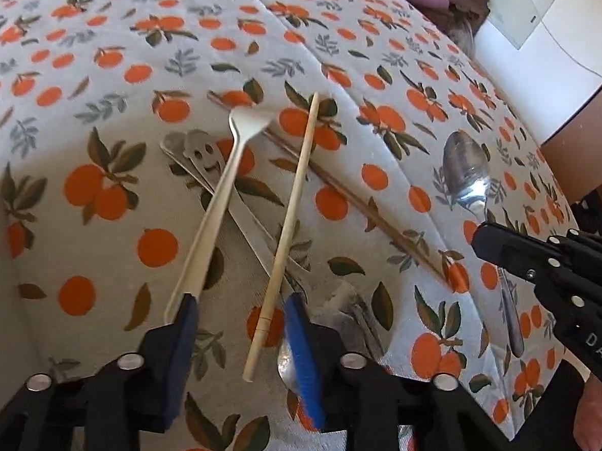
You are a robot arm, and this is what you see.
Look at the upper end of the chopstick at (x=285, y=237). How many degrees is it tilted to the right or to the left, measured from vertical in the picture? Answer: To the right by 14°
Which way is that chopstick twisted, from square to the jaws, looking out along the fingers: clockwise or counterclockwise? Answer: Clockwise
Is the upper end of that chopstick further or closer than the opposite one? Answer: Further
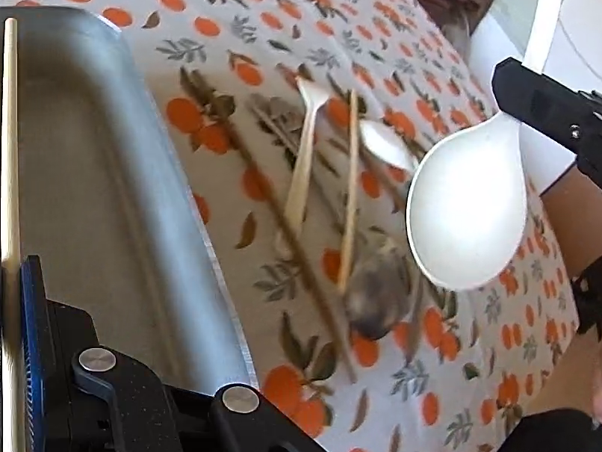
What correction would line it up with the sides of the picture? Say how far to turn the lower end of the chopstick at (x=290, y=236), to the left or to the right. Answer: Turn it to the left by 27°
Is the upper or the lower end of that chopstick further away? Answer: The upper end
